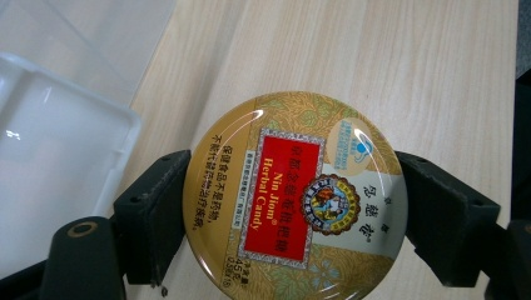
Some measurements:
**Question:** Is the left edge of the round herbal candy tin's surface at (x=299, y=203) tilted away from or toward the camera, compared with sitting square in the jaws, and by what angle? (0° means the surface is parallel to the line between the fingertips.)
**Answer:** 3 degrees away

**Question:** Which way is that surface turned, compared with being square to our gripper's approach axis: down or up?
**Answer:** Up

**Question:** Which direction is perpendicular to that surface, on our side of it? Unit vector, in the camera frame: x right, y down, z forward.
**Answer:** x=-0.05, y=-0.13, z=-0.99

